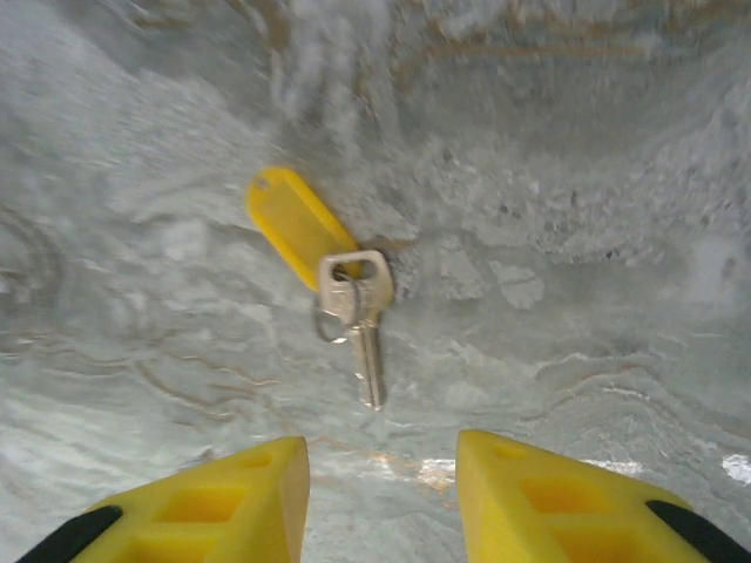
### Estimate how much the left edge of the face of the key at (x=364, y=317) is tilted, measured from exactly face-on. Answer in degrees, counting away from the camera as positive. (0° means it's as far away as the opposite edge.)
23

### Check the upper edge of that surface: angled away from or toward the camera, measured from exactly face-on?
Toward

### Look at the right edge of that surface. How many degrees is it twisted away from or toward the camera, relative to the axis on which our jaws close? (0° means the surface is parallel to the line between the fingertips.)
21 degrees toward

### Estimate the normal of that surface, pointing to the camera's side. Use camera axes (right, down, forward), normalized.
(-0.37, 0.14, -0.92)

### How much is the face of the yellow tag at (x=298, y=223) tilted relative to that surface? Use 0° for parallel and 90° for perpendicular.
2 degrees

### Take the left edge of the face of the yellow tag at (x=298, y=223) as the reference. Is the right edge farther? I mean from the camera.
No

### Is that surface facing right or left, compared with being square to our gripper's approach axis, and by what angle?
22 degrees left

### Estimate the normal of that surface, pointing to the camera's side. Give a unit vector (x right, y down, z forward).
(-0.36, 0.10, -0.93)

